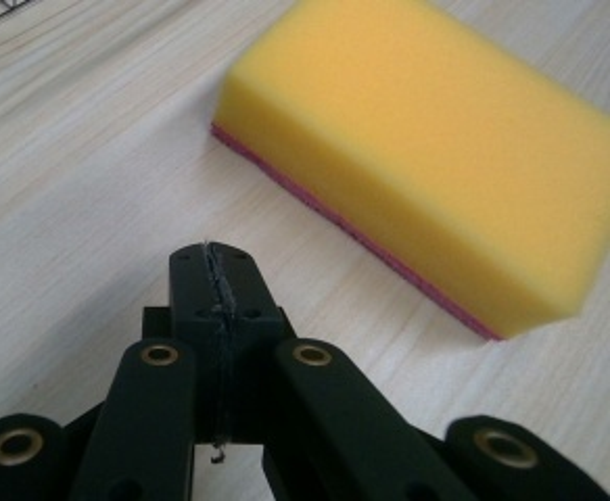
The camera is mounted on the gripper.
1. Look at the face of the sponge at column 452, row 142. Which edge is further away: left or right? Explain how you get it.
Normal (right, down, forward): x=0.36, y=-0.35, z=-0.86
Result: Right
